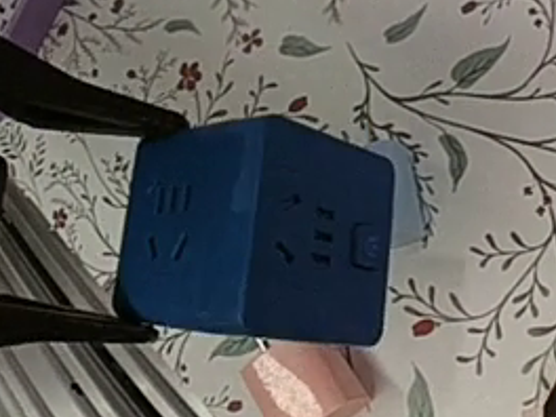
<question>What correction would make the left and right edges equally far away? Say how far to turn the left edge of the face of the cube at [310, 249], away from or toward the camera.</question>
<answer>Turn it away from the camera by 42°</answer>
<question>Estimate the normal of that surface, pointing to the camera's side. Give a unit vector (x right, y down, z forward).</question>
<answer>[0.64, -0.06, -0.77]</answer>
